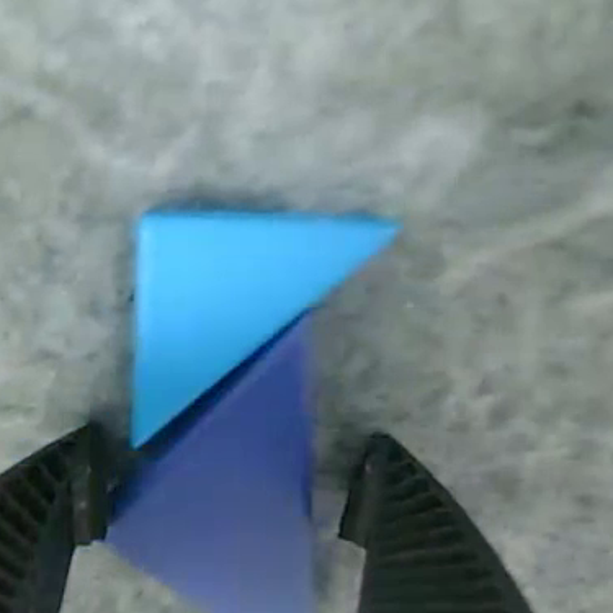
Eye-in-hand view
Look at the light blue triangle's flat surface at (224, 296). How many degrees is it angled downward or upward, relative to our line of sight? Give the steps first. Normal (right, down, forward): (0.21, 0.37, -0.91)
Result: 21° down
